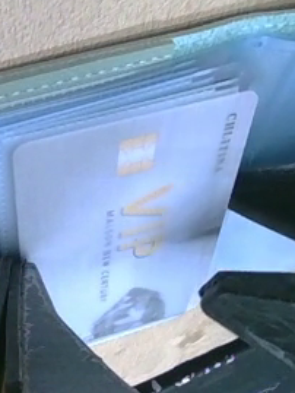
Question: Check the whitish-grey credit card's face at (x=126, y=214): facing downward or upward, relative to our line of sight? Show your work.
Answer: Normal (right, down, forward): [0.43, 0.69, -0.59]
Result: downward

